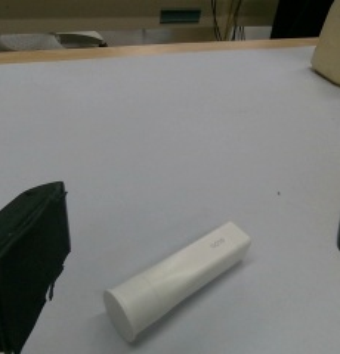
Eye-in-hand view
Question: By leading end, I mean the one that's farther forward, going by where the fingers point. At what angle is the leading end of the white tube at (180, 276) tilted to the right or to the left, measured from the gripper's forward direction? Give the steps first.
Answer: Ends: right (245, 233); left (111, 320)
Axis, left to right (right, down, forward): [0.77, -0.32, 0.55]
Fingers: [0.00, -0.30, 0.95]
Result: 51° right

